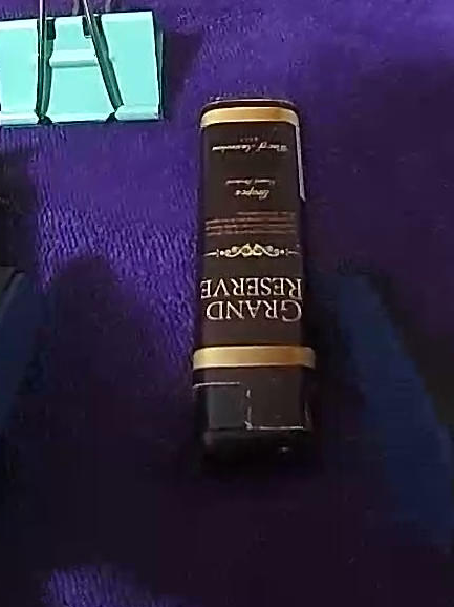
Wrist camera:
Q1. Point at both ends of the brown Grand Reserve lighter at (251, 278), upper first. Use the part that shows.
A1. (248, 99) and (252, 456)

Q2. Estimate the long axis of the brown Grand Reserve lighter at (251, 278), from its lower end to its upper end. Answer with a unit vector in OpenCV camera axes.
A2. [0.00, -0.94, 0.34]

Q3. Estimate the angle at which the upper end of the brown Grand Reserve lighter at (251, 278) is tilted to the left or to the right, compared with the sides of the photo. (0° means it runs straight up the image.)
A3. left by 1 degree

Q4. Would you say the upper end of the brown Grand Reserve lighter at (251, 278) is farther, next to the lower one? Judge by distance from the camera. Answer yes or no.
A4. yes

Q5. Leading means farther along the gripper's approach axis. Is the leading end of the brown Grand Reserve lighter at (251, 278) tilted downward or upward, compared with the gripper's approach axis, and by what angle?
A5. up by 38 degrees

